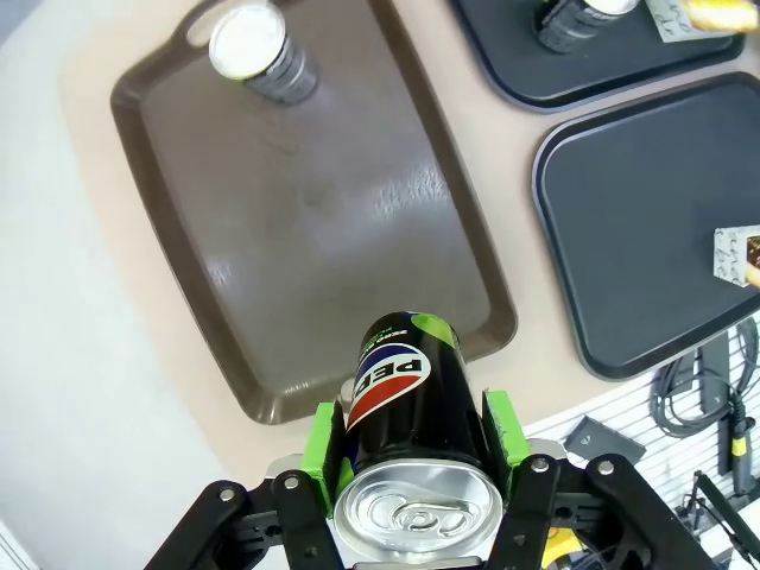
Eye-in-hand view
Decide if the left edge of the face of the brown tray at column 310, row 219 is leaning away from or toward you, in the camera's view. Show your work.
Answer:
Normal (right, down, forward): [-0.07, 0.26, -0.96]
Result: Away from me.
